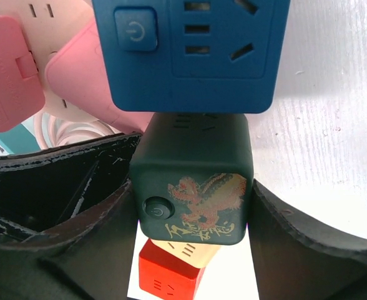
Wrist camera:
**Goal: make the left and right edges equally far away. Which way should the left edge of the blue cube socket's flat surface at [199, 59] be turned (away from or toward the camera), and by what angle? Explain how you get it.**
Normal (right, down, forward): (-0.10, 0.54, -0.84)
Result: Turn it 3 degrees toward the camera.

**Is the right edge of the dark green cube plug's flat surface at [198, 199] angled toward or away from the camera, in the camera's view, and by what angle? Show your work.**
Normal (right, down, forward): (-0.13, 0.49, -0.86)
Result: 7 degrees toward.

